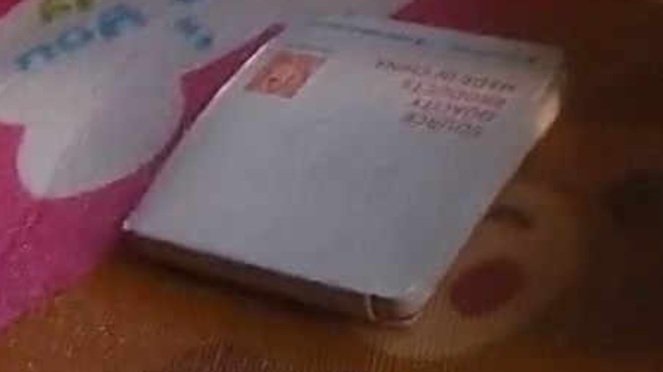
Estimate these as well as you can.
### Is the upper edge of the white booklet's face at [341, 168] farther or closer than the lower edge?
Farther

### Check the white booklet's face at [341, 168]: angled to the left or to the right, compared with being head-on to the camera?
Left

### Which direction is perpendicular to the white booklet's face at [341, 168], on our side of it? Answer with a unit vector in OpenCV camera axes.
[-0.25, -0.75, -0.62]

